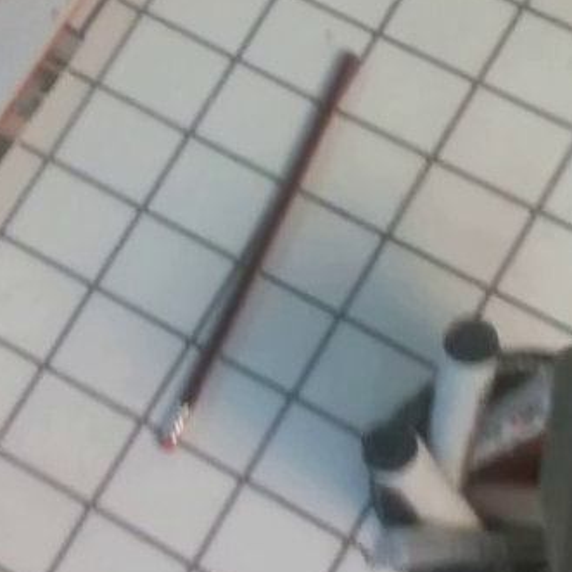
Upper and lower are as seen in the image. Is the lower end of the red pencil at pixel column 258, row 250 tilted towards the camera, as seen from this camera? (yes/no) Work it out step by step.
Ends: lower column 165, row 447; upper column 352, row 53
Axis, upper to lower (right, down, forward): (-0.42, 0.90, -0.14)
Result: yes
